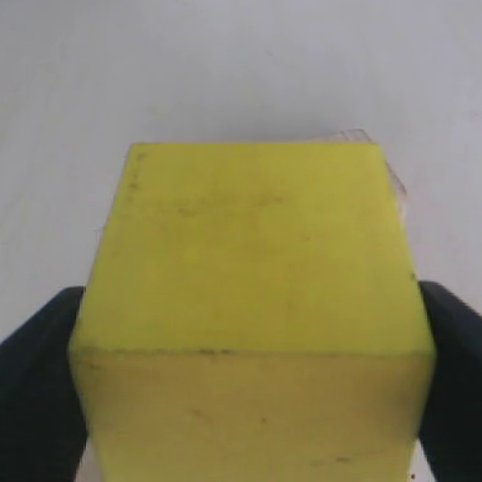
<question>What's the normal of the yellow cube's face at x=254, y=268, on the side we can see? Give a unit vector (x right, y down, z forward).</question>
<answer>x=0.00, y=-0.75, z=-0.66</answer>
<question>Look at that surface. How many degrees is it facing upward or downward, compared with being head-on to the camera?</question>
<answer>46 degrees upward.</answer>
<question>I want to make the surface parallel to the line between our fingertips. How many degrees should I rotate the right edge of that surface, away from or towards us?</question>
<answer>Turn it 1 degree away from us.</answer>
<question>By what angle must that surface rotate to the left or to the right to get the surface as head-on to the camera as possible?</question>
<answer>Turn it 1 degree to the left.</answer>
